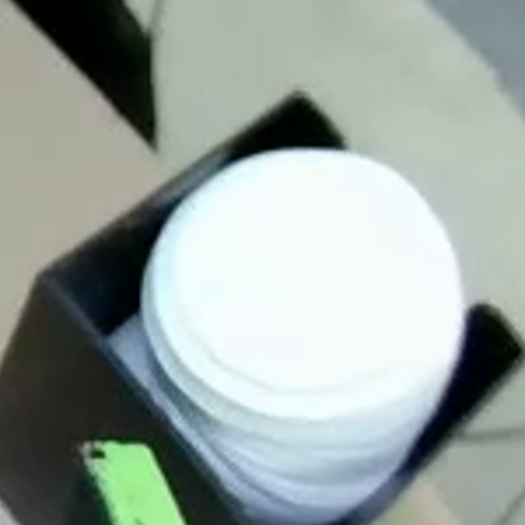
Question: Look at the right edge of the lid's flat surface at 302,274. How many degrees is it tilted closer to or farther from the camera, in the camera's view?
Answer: 3 degrees farther.

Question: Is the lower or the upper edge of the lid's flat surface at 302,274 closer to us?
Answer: Lower.

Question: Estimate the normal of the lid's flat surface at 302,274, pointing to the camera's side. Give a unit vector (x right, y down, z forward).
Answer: [0.02, -0.56, -0.83]

